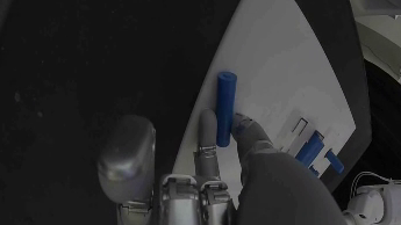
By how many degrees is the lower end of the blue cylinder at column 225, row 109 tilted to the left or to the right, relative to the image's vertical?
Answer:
To the left by 4°.
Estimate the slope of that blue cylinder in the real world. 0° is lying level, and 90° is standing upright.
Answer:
2°.
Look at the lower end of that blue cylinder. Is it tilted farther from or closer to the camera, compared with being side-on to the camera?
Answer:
Farther from the camera.
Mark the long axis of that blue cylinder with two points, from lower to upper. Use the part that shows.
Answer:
column 222, row 146 and column 228, row 72
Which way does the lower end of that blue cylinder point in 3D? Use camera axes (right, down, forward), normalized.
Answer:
[0.03, 0.83, 0.56]
